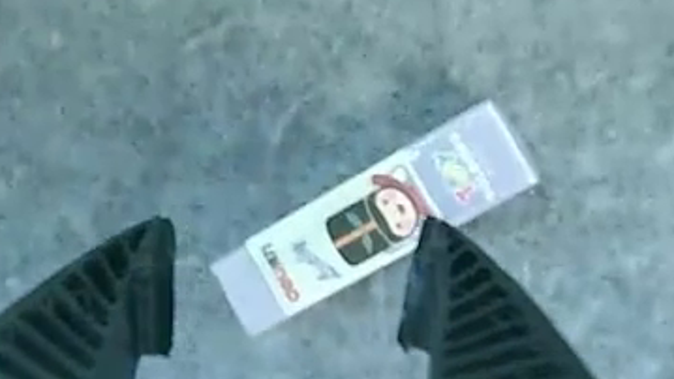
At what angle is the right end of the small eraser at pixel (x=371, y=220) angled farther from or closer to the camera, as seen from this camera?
Closer by 10 degrees.
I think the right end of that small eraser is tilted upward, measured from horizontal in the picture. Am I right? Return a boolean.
True
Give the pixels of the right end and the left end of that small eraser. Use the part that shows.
(x=514, y=133) and (x=232, y=306)
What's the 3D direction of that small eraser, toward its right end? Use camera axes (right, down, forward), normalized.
(0.83, -0.53, -0.18)
